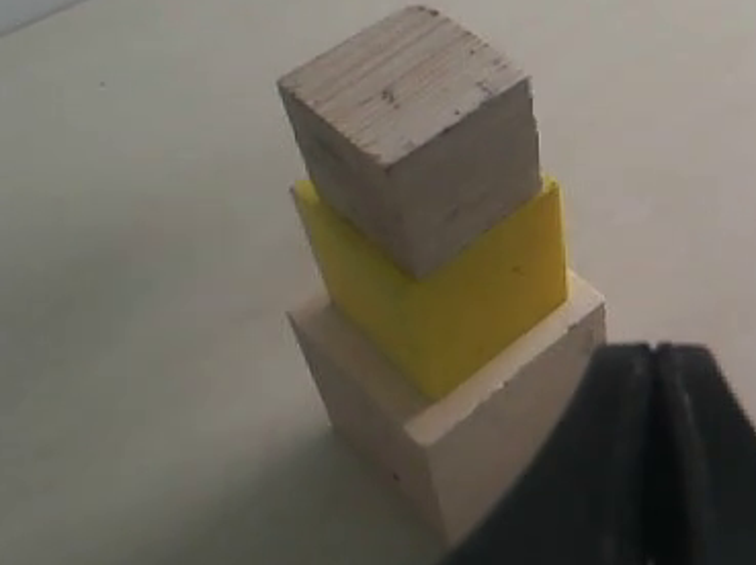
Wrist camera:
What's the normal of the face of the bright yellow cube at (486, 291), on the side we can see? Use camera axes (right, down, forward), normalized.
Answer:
(0.54, 0.59, -0.60)
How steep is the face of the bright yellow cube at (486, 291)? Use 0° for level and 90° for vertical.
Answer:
89°
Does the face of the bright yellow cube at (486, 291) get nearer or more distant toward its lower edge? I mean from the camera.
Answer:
More distant
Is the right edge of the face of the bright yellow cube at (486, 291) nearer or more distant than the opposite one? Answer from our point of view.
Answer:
More distant
